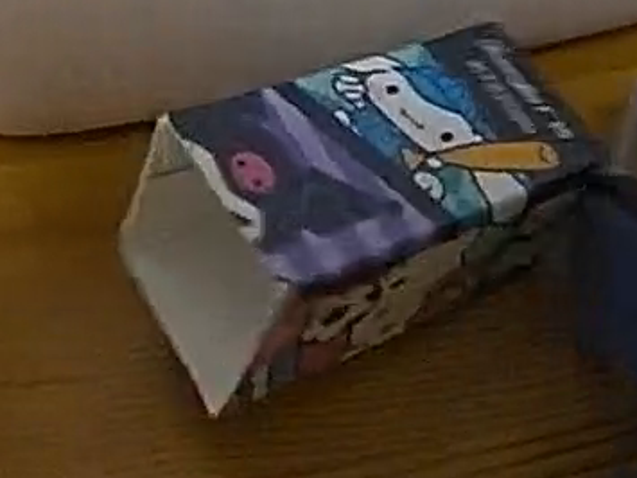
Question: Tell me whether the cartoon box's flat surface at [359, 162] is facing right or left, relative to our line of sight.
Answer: right

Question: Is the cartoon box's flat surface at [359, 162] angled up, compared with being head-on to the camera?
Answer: yes

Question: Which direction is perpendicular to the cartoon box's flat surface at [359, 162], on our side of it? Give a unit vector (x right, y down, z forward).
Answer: x=0.20, y=-0.63, z=-0.75

